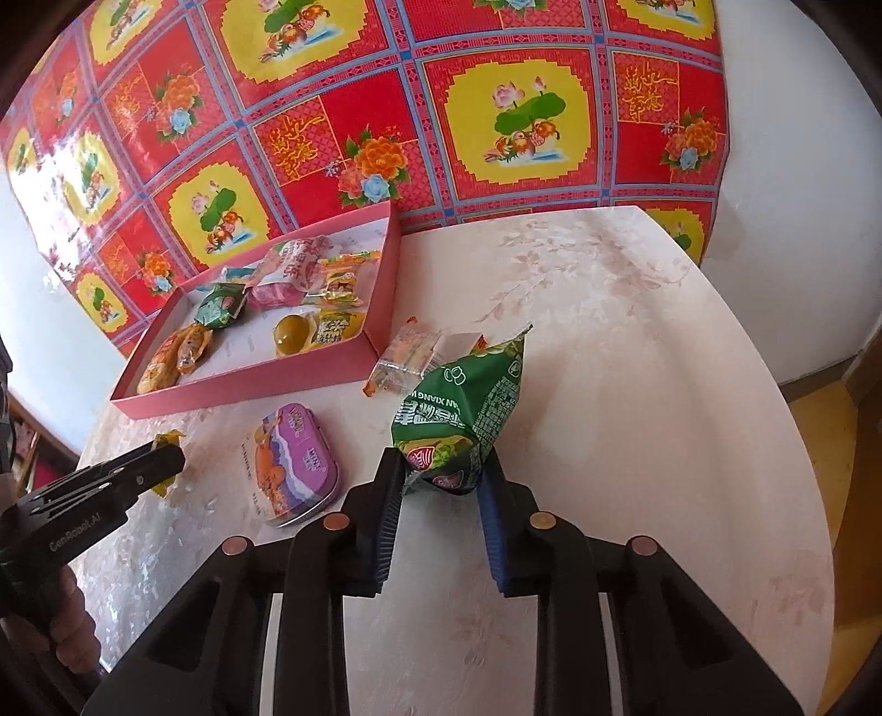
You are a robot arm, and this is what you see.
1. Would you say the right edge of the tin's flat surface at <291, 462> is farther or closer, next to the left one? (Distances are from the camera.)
closer
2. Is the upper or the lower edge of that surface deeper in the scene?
upper
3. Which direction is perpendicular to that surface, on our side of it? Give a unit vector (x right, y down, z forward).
(-0.22, -0.64, -0.73)
